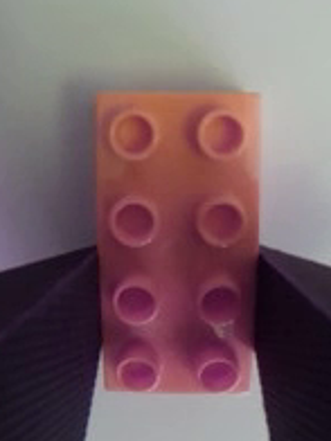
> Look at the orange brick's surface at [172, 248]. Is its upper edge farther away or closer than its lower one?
closer
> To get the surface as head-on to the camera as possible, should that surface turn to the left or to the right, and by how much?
turn it right by 4 degrees
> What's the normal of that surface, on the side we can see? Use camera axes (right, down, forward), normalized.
(-0.08, 0.20, -0.98)
